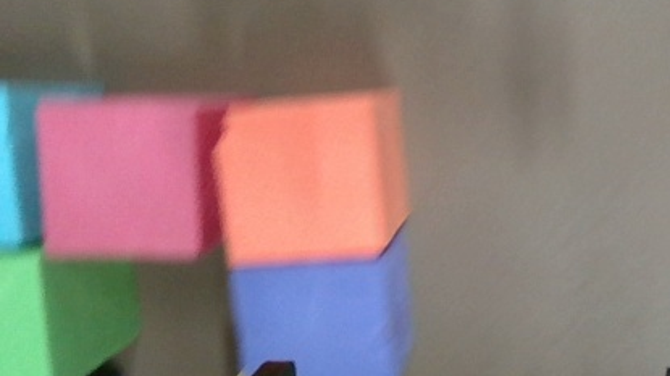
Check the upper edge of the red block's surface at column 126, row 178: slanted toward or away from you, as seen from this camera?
toward
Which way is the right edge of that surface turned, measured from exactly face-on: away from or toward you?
toward
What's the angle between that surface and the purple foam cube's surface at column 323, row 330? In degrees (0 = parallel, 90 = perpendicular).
2°
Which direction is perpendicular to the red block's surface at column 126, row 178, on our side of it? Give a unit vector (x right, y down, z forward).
[-0.20, 0.19, -0.96]
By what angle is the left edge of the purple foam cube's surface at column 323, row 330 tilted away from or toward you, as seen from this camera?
15° away
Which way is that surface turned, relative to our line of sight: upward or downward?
down
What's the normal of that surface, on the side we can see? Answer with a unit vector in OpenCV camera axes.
[-0.23, 0.17, -0.96]
